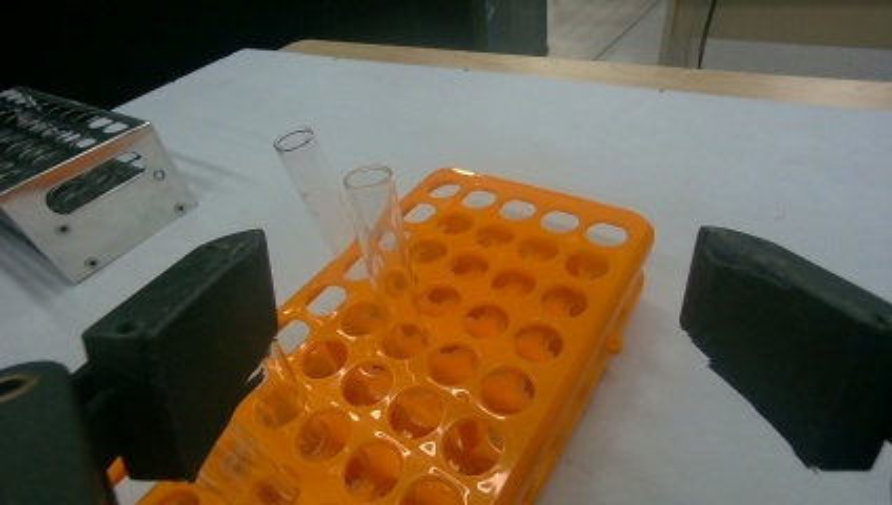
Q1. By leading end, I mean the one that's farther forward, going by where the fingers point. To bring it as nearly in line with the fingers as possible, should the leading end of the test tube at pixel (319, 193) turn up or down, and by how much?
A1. turn it 56 degrees up

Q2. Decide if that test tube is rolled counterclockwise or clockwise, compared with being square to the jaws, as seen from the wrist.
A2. counterclockwise

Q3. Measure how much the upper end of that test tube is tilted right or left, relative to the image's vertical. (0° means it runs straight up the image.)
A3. 27 degrees left

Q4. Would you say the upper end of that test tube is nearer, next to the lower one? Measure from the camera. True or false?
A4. true

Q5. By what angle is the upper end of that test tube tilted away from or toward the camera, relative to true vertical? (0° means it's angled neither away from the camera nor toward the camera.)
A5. 8 degrees toward

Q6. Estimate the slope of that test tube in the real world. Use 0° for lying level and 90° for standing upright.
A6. 81 degrees

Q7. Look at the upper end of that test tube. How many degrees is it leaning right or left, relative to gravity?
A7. 4 degrees left

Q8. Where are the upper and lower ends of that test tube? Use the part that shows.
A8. (288, 132) and (347, 250)

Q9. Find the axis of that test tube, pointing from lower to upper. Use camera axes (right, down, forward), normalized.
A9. [-0.15, -0.62, -0.77]

